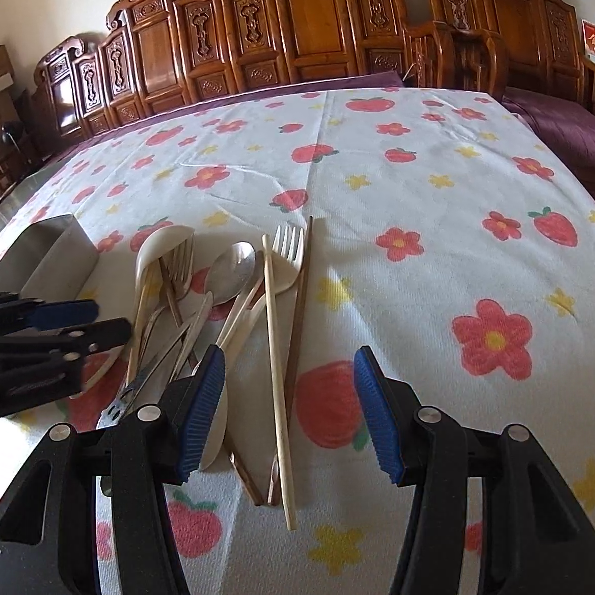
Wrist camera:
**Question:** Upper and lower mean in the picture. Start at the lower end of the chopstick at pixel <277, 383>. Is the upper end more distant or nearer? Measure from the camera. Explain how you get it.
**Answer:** Ends: upper <266, 234>; lower <291, 530>
Axis, lower to upper (right, down, forward): [-0.11, -0.78, 0.62]
Result: more distant

